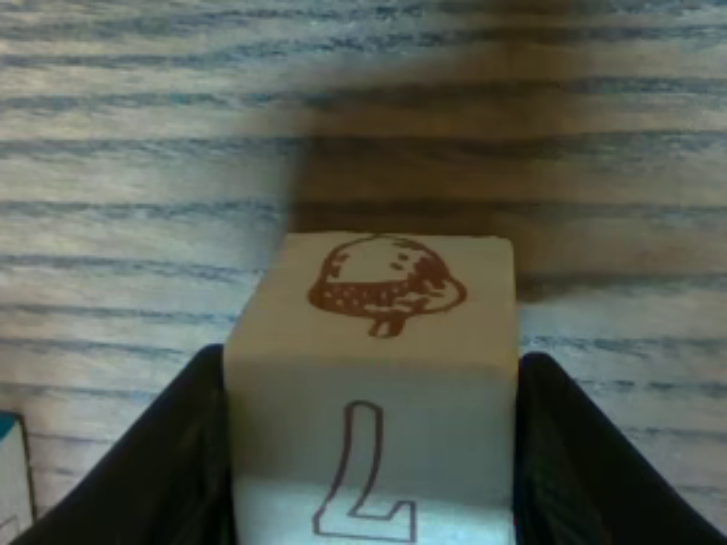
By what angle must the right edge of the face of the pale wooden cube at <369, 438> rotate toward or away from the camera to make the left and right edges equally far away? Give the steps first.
Normal (right, down, forward): (-0.11, 0.31, -0.94)
Result: turn it 7 deg away from the camera
